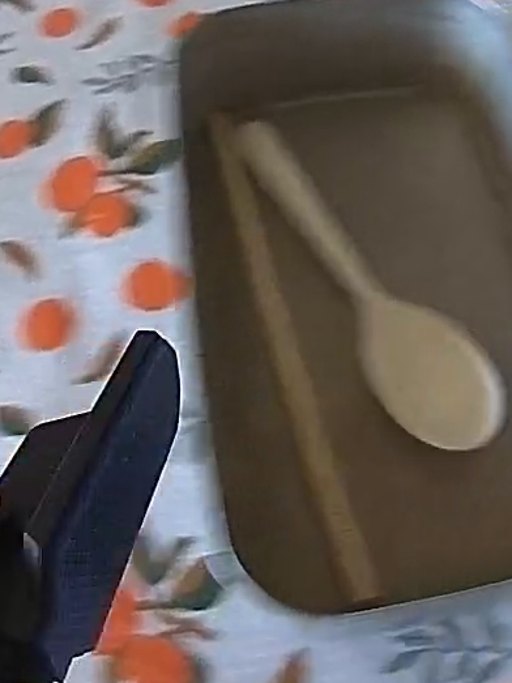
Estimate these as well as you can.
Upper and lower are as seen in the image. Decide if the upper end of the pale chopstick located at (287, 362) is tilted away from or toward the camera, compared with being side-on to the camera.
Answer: away
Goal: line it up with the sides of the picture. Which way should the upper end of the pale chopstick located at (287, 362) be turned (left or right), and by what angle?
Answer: turn it 17° right
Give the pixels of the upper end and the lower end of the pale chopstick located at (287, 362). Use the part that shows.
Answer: (218, 115) and (367, 604)
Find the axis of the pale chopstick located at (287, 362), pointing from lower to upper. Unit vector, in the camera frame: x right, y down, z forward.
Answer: x=-0.24, y=-0.87, z=0.44
